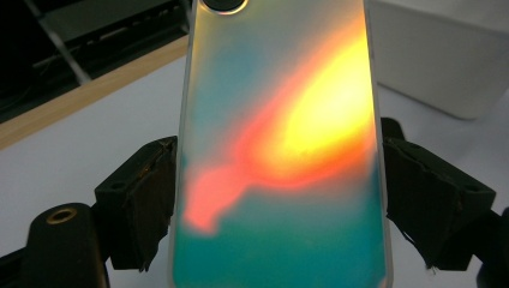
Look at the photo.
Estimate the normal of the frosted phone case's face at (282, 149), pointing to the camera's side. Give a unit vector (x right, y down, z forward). x=-0.02, y=-0.20, z=-0.98
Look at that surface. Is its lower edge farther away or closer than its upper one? Closer.
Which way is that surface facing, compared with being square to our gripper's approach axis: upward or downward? Up.
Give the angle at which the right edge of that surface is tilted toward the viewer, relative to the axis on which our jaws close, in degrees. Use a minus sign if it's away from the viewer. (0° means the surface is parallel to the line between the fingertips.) 1
